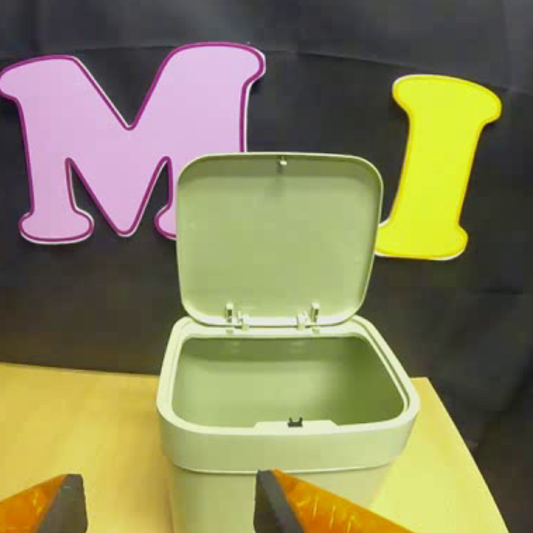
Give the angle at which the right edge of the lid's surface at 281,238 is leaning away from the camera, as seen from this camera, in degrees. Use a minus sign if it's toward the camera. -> 6
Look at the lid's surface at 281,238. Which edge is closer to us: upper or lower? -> The upper edge.
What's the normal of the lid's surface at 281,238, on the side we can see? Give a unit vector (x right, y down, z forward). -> (0.06, 0.43, -0.90)
